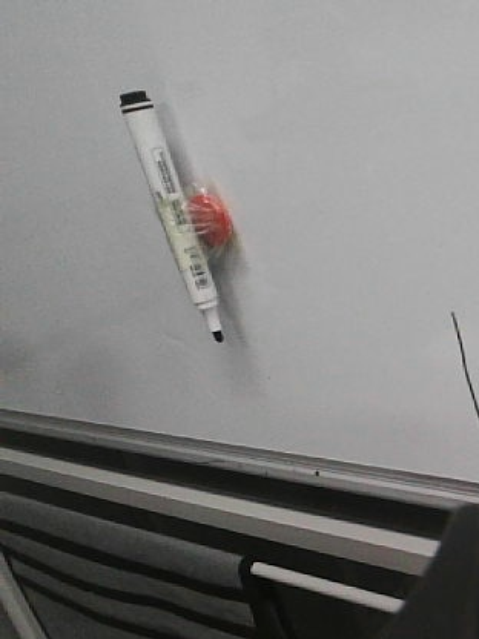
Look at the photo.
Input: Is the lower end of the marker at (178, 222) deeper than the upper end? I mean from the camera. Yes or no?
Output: Yes.
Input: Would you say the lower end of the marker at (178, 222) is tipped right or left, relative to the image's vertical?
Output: Right.
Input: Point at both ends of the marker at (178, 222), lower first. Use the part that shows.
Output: (219, 342) and (132, 91)
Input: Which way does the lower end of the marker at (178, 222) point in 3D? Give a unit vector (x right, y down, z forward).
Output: [0.28, 0.92, 0.28]
